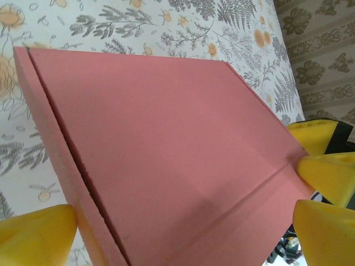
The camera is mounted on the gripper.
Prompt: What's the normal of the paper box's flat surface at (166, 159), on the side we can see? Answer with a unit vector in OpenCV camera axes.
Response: (0.48, -0.58, -0.66)

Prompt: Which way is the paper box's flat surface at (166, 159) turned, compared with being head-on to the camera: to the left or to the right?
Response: right

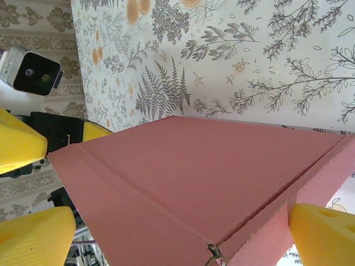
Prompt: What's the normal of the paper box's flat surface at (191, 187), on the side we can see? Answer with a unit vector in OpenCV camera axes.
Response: (-0.14, -0.95, -0.30)

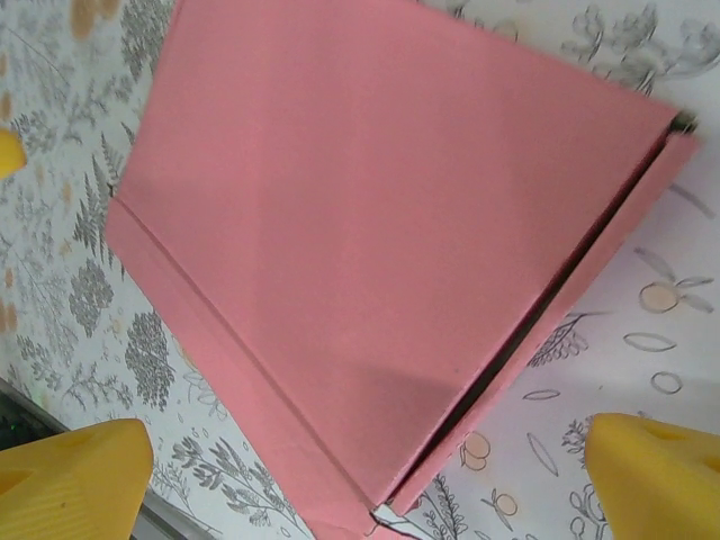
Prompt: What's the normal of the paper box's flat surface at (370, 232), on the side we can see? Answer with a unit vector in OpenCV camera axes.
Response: (-0.57, -0.01, -0.82)

